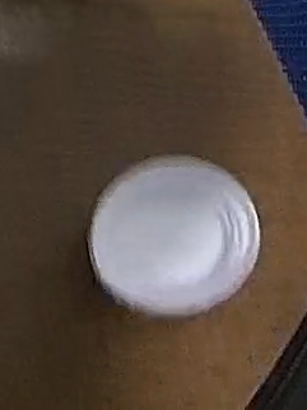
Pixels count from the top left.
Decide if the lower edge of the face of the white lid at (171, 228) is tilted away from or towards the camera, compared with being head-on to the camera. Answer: towards
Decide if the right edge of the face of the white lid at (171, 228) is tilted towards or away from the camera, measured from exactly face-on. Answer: away
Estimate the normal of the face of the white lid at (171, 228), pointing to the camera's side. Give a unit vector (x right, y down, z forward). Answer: x=0.23, y=-0.28, z=-0.93
